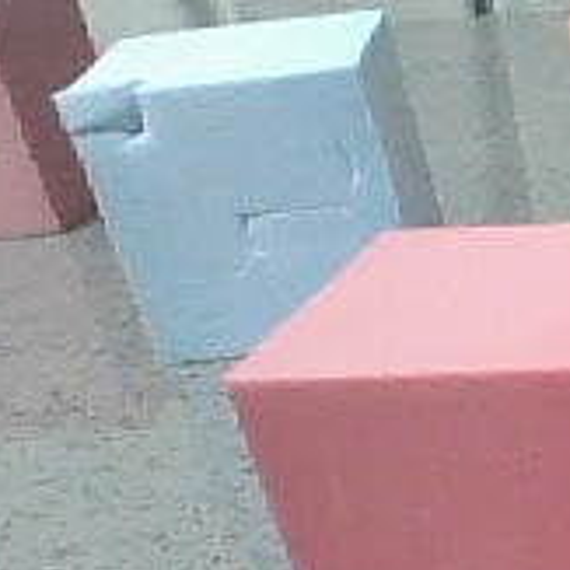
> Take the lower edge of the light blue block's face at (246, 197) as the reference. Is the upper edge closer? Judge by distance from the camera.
yes
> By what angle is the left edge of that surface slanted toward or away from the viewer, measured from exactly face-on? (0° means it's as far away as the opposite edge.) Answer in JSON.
{"direction": "away", "degrees": 10}
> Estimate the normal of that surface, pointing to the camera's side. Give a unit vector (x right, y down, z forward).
(-0.15, 0.34, -0.93)
